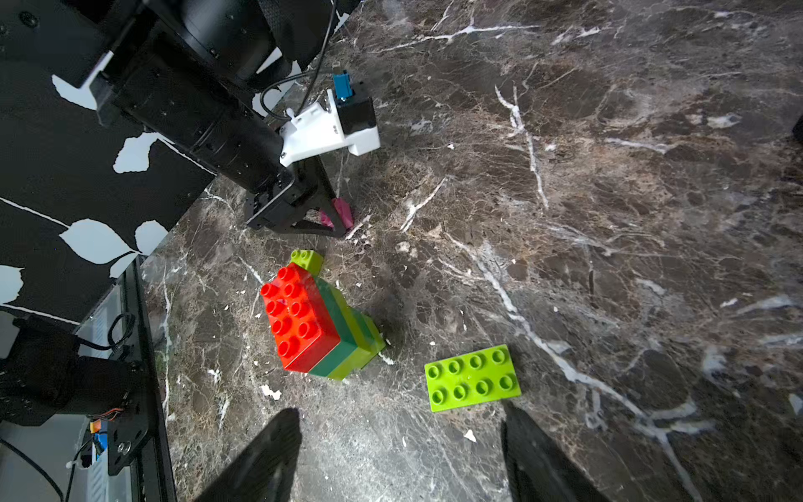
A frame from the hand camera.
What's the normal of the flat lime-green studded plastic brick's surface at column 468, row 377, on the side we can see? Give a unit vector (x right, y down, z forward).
[-0.43, -0.45, -0.78]

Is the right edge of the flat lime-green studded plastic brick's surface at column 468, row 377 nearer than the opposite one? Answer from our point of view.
Yes.

